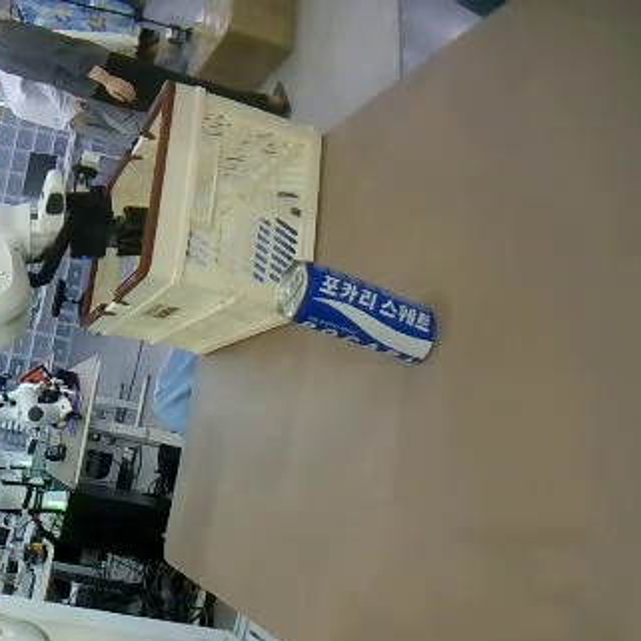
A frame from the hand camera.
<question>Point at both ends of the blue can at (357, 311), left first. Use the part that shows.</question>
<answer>(279, 283) and (434, 341)</answer>
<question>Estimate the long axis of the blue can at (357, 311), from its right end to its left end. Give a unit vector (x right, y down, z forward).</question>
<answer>(-0.88, -0.29, -0.38)</answer>
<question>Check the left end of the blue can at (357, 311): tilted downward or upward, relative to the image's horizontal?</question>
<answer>Up</answer>
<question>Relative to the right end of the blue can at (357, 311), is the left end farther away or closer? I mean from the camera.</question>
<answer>Closer</answer>
